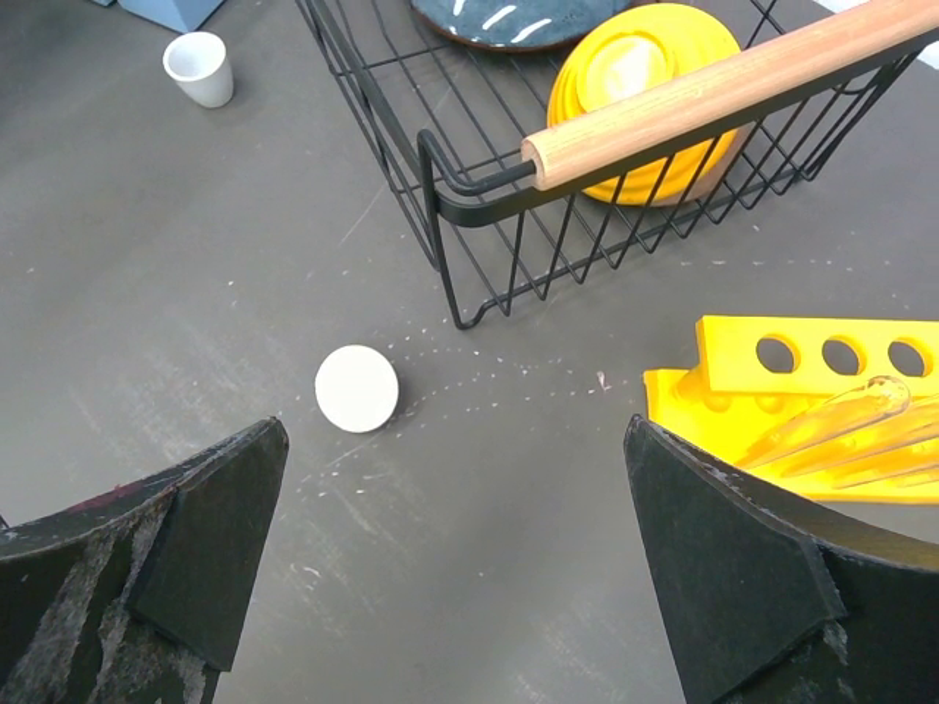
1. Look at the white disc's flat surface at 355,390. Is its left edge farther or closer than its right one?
farther
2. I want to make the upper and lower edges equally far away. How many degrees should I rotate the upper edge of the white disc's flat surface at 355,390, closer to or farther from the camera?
turn it farther from the camera by 4°
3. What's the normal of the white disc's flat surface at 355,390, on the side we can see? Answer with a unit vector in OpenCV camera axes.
x=-0.15, y=0.00, z=-0.99
